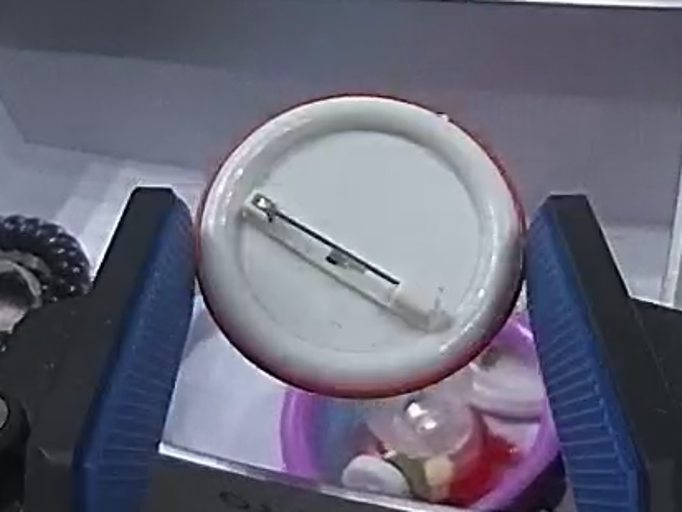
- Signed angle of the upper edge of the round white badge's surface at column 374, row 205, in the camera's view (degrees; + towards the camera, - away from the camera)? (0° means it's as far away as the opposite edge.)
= -19
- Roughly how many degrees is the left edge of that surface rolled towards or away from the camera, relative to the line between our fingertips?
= Away from the camera by 3°.
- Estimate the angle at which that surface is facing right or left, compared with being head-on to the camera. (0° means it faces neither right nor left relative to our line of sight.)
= Left by 2°.
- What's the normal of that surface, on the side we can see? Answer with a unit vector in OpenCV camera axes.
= (-0.07, -0.28, -0.96)
